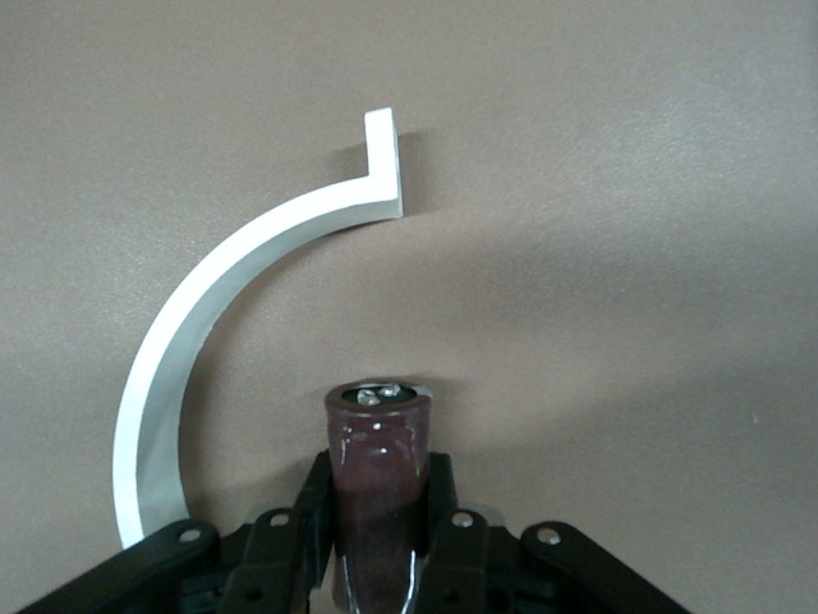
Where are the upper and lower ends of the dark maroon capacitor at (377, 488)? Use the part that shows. (377, 380) and (378, 613)
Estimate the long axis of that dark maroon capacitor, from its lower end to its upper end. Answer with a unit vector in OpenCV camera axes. (0.00, -0.99, -0.11)
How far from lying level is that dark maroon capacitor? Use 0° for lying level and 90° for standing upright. 3°.
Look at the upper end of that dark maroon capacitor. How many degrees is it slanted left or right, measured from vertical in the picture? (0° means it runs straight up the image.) 0°.
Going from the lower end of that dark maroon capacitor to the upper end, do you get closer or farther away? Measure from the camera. Closer.
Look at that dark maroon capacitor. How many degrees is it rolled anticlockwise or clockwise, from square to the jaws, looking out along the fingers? 1° clockwise.
